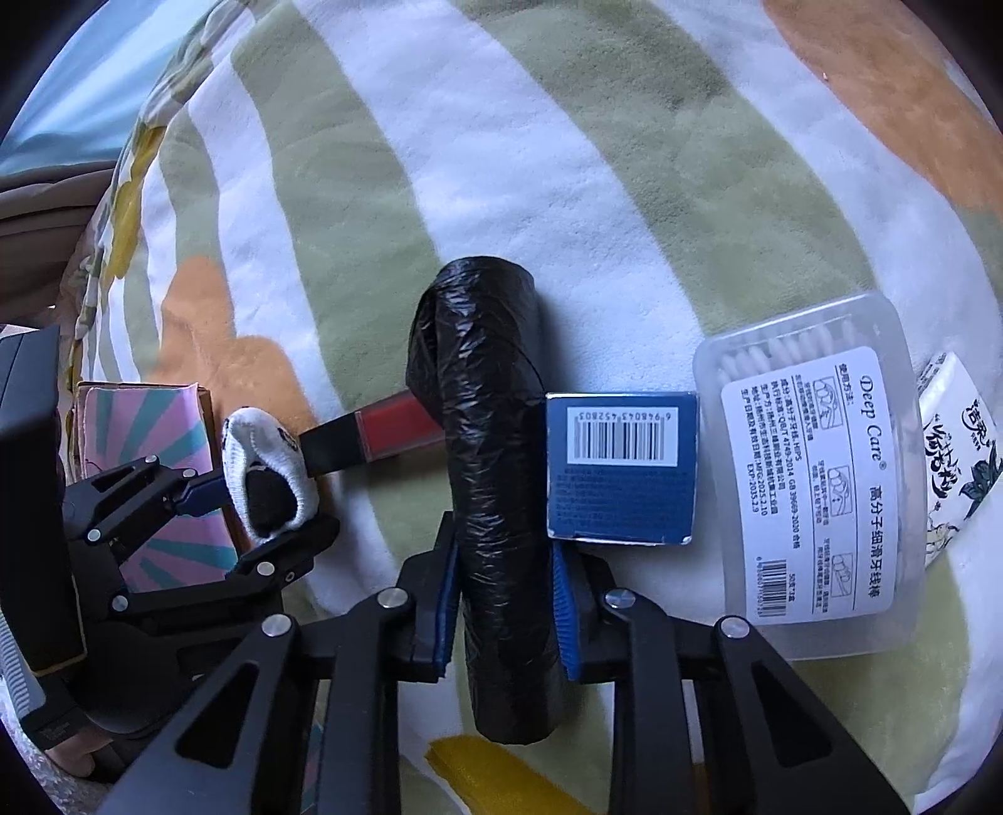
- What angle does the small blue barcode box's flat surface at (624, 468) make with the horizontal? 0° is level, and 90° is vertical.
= 7 degrees
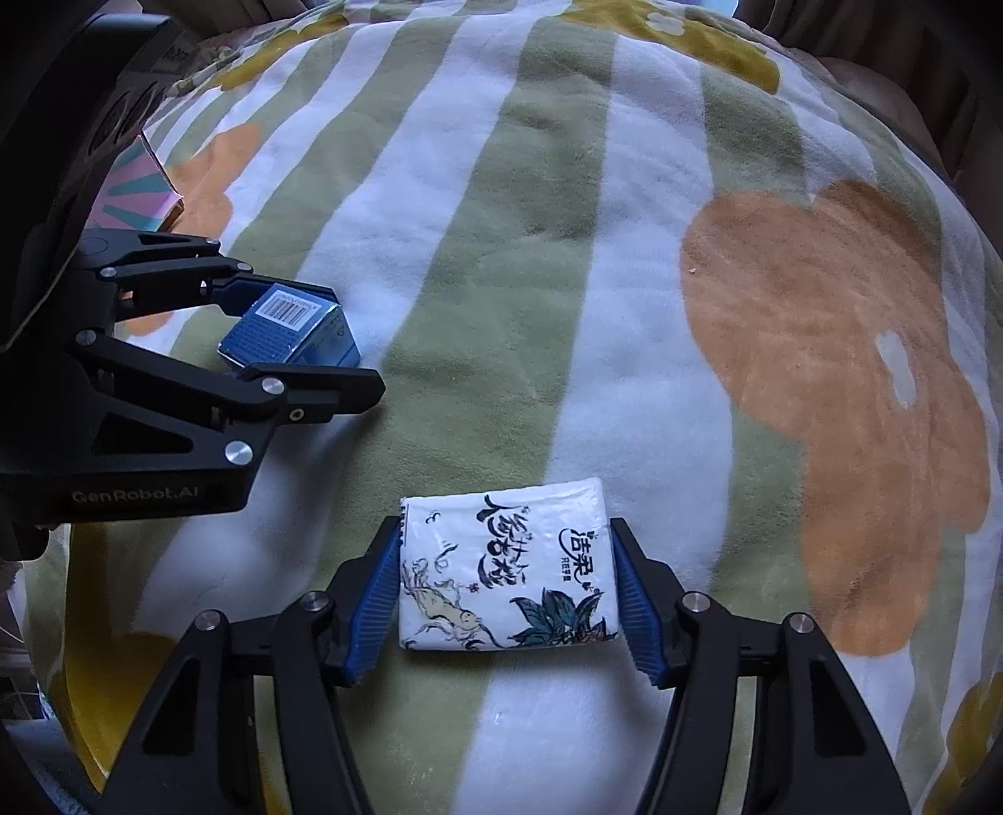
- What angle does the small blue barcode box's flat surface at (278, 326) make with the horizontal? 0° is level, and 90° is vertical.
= 7 degrees
